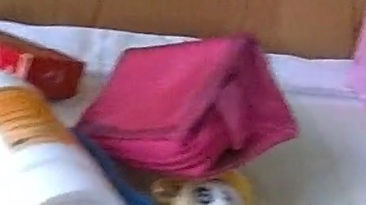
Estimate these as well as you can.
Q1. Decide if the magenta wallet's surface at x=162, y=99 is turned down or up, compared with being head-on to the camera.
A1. up

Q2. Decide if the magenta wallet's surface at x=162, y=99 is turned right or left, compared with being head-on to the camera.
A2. left

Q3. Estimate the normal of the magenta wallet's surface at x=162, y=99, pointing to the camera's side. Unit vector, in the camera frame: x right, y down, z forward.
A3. (-0.62, -0.62, -0.47)

